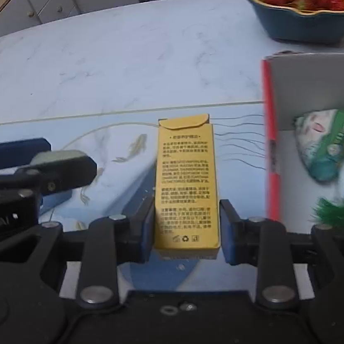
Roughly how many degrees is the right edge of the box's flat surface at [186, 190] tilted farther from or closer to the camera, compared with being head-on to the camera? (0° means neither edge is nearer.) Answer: Closer by 6 degrees.
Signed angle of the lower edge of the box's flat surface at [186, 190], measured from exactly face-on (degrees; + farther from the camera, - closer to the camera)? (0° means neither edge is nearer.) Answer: -22
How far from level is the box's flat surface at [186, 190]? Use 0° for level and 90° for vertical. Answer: 8 degrees.
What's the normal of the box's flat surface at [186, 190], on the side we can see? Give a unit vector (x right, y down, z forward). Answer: [-0.13, -0.43, -0.89]
